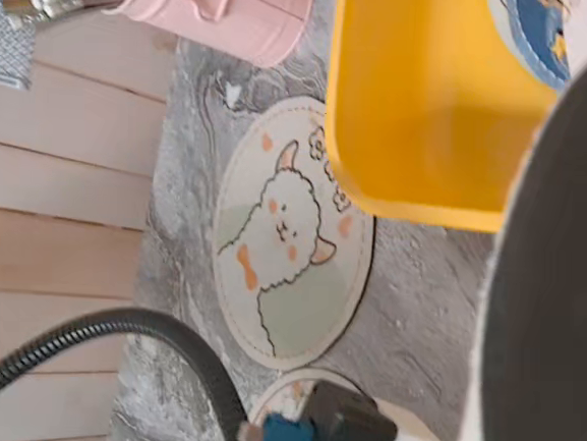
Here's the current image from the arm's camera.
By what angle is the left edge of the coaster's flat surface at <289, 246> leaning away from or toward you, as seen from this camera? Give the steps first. Normal (right, down, forward): [-0.80, -0.12, -0.59]
Result: away by 54°
